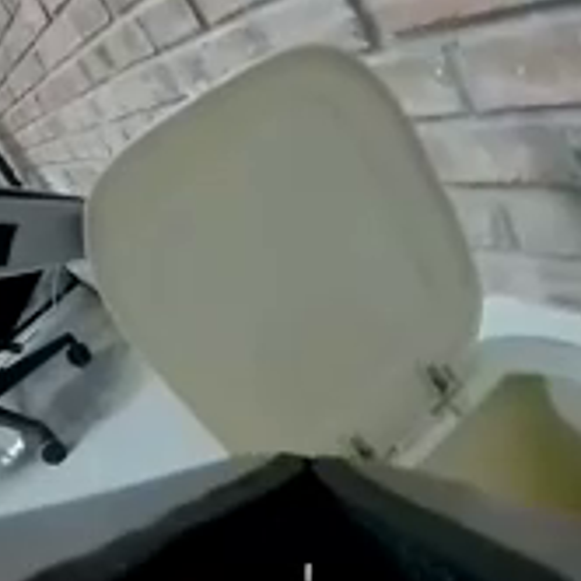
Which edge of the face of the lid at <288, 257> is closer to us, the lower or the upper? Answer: Upper.
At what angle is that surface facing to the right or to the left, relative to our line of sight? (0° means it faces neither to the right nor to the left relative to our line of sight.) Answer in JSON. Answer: {"direction": "right", "degrees": 24}
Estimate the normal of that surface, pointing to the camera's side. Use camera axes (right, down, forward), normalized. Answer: [0.40, 0.27, -0.88]
